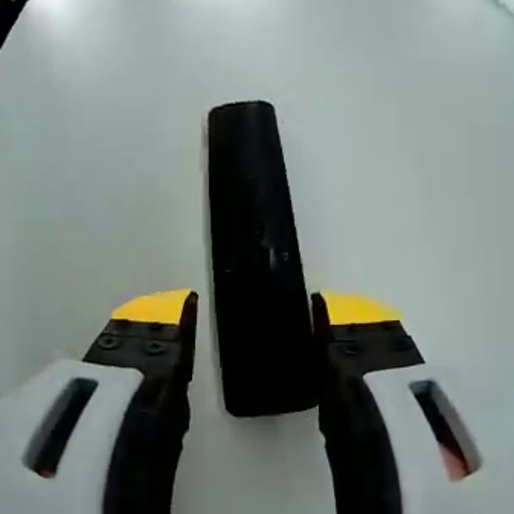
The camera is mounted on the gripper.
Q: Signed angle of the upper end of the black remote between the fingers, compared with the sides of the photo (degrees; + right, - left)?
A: -5
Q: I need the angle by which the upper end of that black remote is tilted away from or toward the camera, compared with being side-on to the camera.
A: 18° away
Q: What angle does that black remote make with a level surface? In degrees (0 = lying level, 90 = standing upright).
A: 1°
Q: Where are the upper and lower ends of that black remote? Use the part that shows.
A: (241,102) and (269,414)
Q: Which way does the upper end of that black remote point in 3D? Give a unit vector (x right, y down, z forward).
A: (-0.09, -0.96, 0.25)
